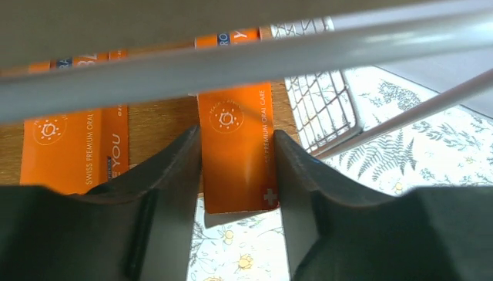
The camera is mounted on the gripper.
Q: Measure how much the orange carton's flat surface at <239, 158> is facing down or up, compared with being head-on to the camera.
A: Up by 3°
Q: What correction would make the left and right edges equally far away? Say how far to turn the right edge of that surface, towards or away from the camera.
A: Turn it towards the camera by 1°
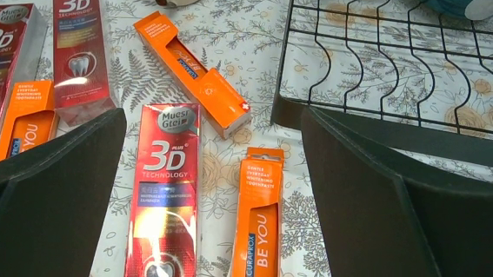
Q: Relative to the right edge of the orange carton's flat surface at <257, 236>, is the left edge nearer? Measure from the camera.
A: Yes
